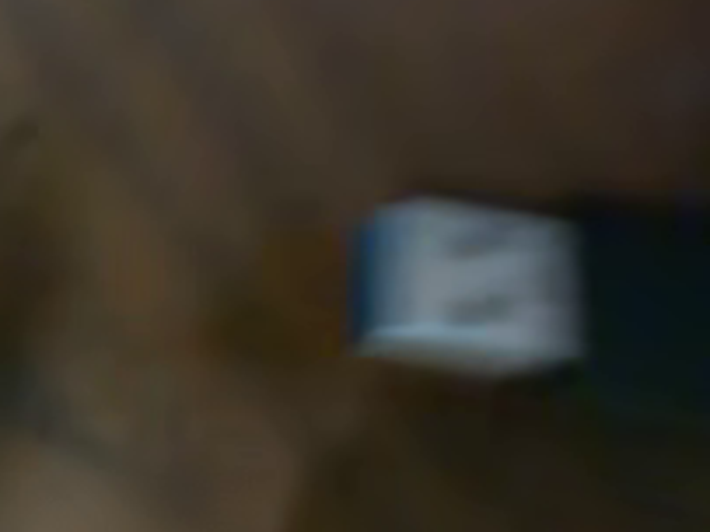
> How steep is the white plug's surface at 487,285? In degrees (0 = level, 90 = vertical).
16 deg.
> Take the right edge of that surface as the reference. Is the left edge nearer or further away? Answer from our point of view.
Nearer.
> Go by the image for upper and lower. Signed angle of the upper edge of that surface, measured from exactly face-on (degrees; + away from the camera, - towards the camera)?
0
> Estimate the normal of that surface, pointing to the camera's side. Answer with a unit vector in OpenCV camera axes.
x=0.35, y=-0.01, z=-0.94
